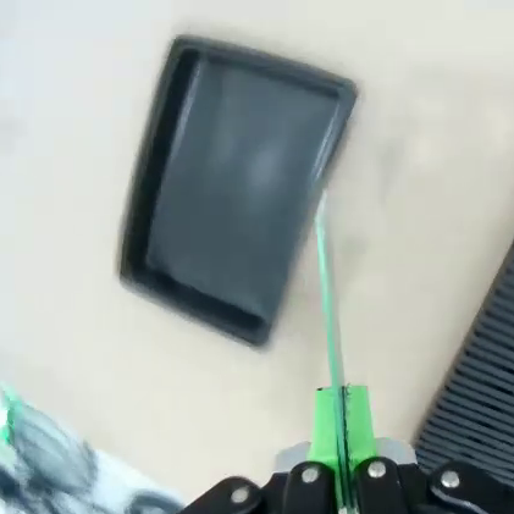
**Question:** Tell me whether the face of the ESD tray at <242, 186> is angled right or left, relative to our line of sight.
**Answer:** left

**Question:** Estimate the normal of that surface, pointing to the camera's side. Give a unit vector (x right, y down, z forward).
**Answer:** (-0.38, 0.23, -0.90)

